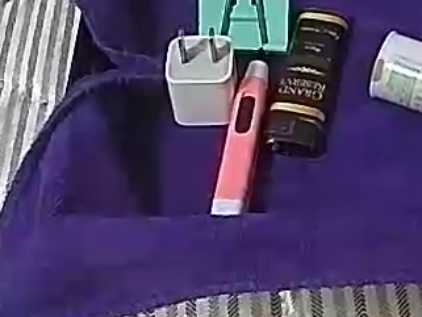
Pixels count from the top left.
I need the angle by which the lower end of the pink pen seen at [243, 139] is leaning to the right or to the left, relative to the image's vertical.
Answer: 10 deg left
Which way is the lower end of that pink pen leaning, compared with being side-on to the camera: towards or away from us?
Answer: towards
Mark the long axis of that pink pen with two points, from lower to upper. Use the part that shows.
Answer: [229, 218] and [257, 60]
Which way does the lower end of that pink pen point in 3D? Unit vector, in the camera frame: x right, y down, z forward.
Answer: [-0.16, 0.80, -0.57]
